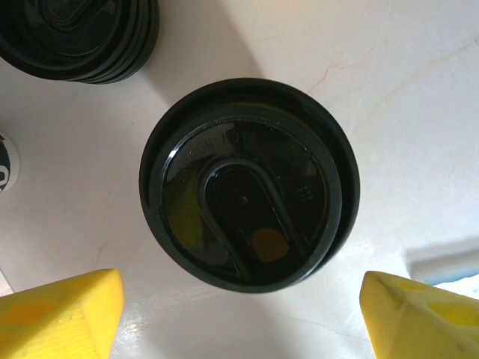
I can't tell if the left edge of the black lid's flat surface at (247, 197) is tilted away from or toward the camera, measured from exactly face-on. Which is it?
Away
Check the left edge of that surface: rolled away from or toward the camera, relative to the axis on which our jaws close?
Away
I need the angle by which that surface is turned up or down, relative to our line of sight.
Down by 21 deg
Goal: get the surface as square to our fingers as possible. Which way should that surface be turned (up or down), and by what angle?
Turn it down by 9 deg
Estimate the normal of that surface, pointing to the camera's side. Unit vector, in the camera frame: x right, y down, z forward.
x=-0.16, y=0.29, z=-0.94
